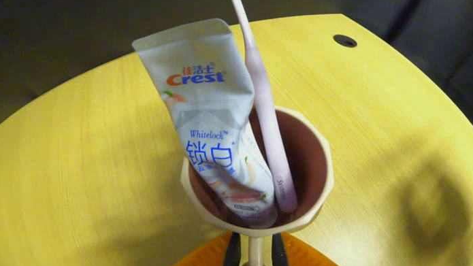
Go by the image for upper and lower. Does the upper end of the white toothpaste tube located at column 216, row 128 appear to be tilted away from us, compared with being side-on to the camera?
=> No.
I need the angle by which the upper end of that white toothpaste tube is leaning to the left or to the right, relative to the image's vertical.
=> To the left by 22°.
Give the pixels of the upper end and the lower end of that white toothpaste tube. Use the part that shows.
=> column 179, row 25 and column 261, row 229
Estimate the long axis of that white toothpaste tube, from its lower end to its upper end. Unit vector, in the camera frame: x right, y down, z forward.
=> x=-0.27, y=-0.85, z=-0.46
